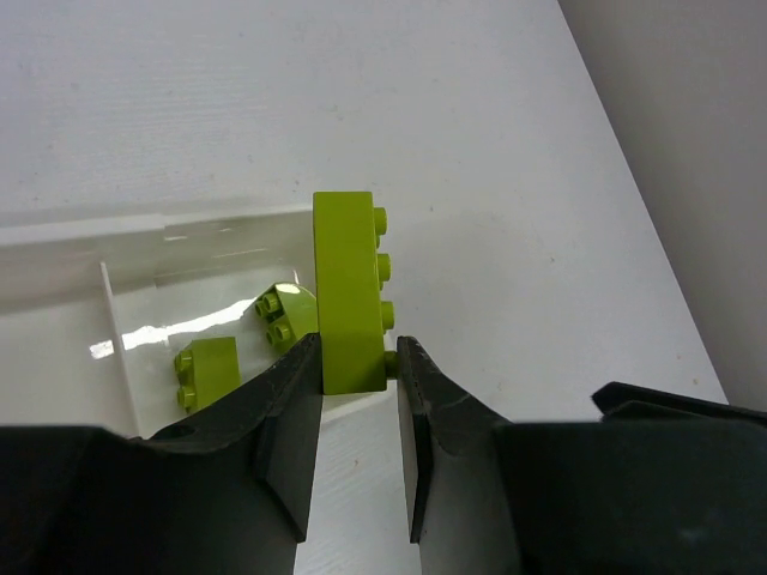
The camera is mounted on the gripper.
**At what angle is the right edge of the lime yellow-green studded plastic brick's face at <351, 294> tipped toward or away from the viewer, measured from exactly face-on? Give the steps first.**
Normal (right, down, forward): x=0.08, y=-0.17, z=-0.98
Result: away from the viewer by 1 degree

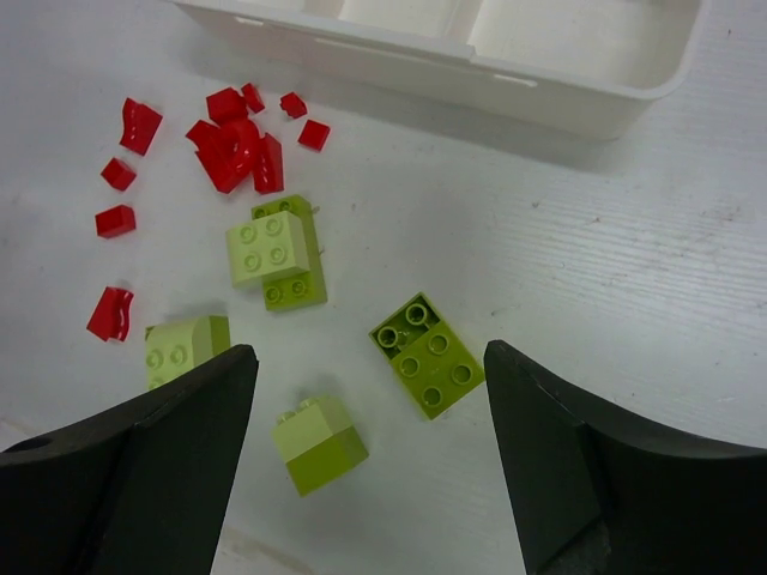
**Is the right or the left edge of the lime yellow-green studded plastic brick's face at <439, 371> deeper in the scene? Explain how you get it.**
Normal (right, down, forward): x=-0.27, y=-0.14, z=-0.95
Result: the left edge

